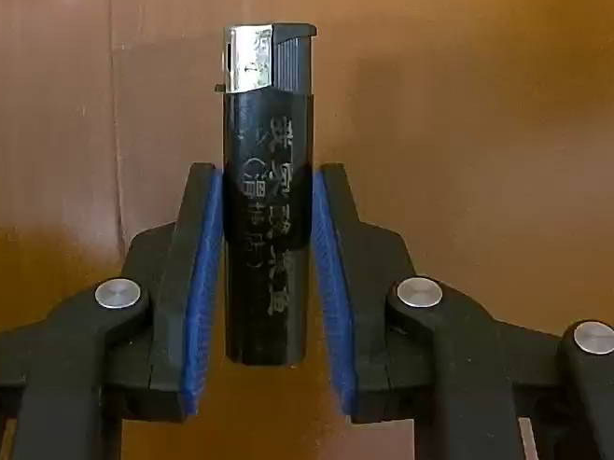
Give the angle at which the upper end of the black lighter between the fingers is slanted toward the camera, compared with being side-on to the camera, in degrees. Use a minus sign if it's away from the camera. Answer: 18
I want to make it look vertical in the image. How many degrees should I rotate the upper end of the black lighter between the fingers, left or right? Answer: 0°
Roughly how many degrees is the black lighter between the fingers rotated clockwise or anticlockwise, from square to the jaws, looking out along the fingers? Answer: 1° anticlockwise
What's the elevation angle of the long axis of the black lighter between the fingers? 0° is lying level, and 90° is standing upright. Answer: 16°
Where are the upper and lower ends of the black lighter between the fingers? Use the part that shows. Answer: <267, 23> and <269, 367>
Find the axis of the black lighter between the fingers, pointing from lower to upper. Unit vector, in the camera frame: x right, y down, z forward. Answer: x=0.01, y=-0.94, z=-0.34
